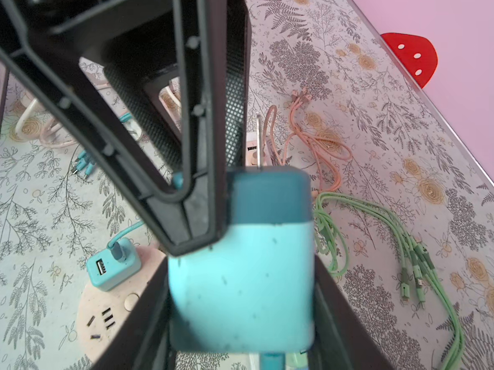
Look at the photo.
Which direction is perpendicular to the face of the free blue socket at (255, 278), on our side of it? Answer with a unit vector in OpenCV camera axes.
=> x=0.00, y=0.13, z=-0.99
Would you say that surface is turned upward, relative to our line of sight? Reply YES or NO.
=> NO
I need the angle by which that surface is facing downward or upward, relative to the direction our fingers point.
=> Upward by 33 deg.
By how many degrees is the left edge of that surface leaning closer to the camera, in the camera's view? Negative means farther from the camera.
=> 2
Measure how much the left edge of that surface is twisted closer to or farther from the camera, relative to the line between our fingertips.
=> Farther from the camera by 1 deg.
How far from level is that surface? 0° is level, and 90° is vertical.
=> 31 deg.
